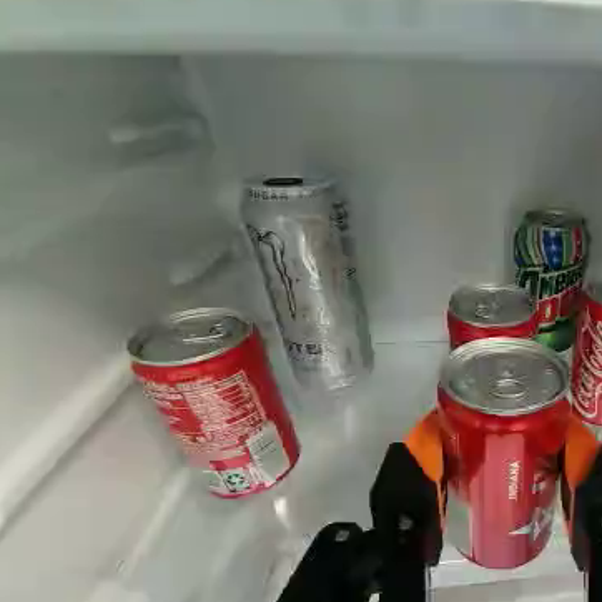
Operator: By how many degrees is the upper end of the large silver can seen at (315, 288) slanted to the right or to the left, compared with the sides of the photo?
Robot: Left by 14°.
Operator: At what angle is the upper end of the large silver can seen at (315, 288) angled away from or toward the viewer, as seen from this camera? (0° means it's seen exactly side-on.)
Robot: Toward by 26°.
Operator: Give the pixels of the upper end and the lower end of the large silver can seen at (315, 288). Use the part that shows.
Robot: (286, 176) and (340, 387)
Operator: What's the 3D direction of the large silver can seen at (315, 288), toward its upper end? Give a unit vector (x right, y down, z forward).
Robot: (-0.20, -0.88, -0.43)
